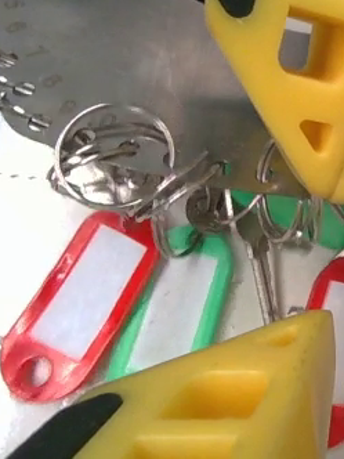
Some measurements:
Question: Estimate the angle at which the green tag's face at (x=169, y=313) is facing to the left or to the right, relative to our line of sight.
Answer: To the left by 7 degrees

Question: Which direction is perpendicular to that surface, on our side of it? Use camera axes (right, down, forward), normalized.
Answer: x=-0.11, y=-0.11, z=-0.99

